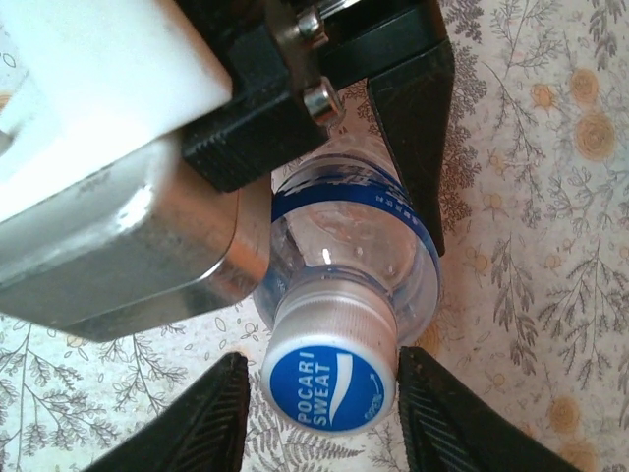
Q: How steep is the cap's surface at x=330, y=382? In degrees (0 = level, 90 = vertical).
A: 23°
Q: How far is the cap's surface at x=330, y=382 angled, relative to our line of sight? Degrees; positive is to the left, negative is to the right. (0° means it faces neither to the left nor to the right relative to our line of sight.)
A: 4
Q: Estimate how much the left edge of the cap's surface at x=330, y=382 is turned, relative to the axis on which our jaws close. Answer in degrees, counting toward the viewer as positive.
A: -4
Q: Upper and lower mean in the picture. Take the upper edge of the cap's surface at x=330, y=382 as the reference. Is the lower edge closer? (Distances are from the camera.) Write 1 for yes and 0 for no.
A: 0
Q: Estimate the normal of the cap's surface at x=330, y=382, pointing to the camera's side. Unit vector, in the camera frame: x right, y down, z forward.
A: [-0.09, 0.28, -0.96]
